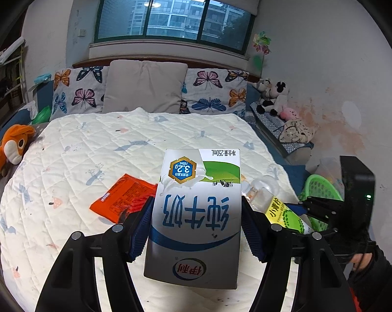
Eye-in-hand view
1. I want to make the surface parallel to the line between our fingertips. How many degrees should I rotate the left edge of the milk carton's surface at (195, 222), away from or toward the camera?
Turn it 9° toward the camera.
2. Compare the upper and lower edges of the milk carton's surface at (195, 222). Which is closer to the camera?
Lower.
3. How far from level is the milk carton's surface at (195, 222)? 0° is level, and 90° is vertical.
24°.
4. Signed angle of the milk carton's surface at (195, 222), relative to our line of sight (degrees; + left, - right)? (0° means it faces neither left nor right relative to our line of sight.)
8
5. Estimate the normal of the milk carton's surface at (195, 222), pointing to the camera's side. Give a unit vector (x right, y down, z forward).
(-0.14, -0.55, -0.82)
